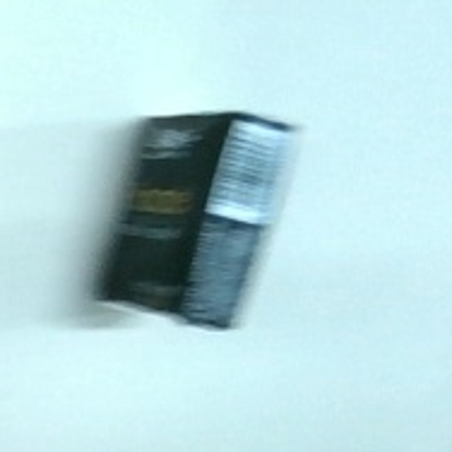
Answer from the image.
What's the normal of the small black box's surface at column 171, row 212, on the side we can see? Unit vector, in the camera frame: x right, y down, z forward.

x=-0.73, y=-0.19, z=-0.65

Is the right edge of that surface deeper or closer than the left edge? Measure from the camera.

closer

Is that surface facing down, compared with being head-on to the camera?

no

